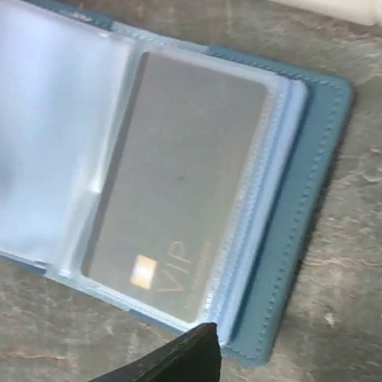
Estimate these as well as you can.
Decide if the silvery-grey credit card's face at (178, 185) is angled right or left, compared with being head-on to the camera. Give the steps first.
Normal (right, down, forward): [-0.56, -0.15, -0.82]
Result: Left

